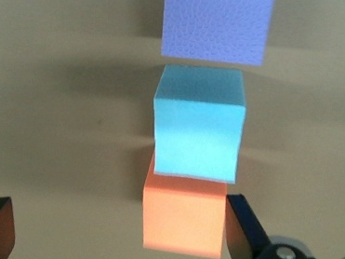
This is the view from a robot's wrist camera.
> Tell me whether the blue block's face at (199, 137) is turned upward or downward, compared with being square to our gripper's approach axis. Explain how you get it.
Normal (right, down, forward): [-0.13, 0.52, -0.85]
Fingers: [-0.09, -0.27, 0.96]
Result: downward
